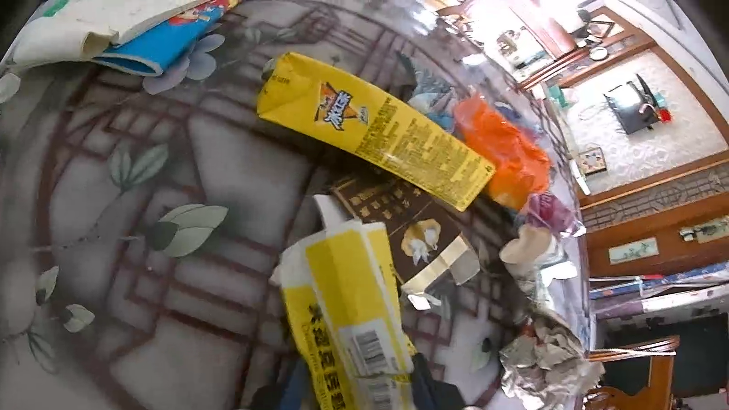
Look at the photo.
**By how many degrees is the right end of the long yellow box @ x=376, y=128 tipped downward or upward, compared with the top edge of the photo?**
28 deg down

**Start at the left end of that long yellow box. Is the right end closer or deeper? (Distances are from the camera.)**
deeper

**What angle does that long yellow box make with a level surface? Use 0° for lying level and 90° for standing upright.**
1 deg

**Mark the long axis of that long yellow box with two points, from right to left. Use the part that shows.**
x=481, y=195 and x=263, y=79

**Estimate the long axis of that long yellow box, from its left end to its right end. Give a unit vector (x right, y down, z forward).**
x=0.85, y=0.39, z=0.35

